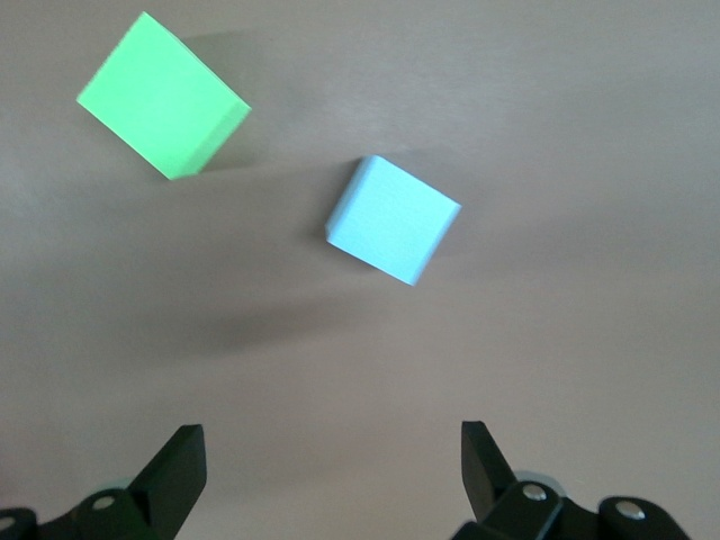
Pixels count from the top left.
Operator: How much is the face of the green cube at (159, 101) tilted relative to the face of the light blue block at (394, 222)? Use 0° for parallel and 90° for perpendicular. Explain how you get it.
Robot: Normal (right, down, forward): (0.11, 0.30, -0.95)
Other normal: (0.09, 0.26, -0.96)
Result: 3°
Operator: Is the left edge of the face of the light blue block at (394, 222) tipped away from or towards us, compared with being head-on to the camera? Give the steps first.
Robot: Normal (right, down, forward): (0.09, 0.26, -0.96)
Result: Towards
